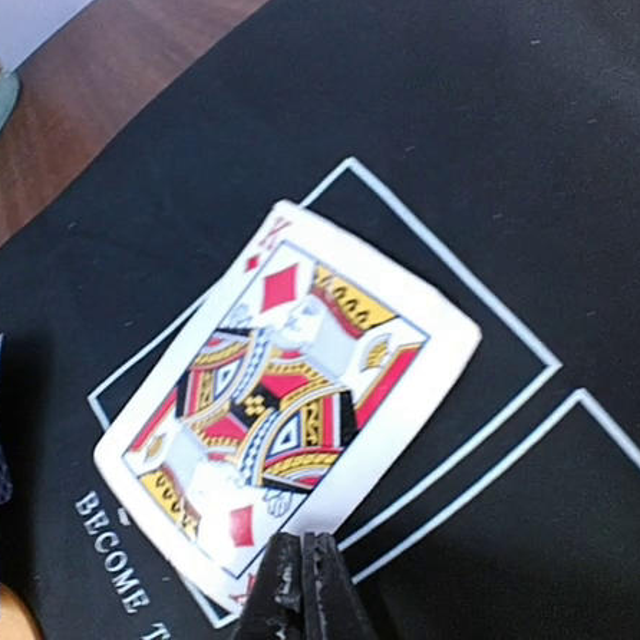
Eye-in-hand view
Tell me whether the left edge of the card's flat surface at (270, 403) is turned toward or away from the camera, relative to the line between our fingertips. away
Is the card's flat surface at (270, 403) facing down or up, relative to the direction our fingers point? up
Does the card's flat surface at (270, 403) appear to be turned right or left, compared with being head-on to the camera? left
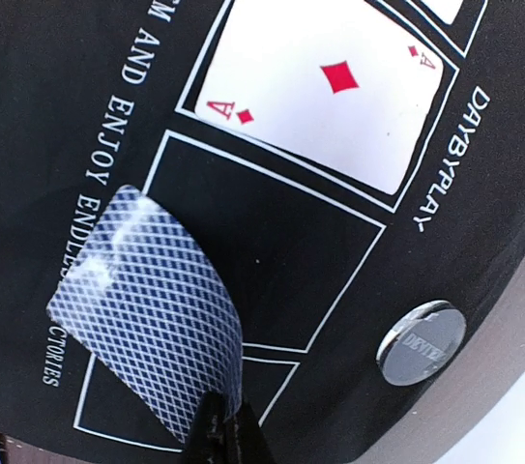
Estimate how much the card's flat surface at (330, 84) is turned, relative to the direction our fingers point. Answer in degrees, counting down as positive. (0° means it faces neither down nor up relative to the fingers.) 2
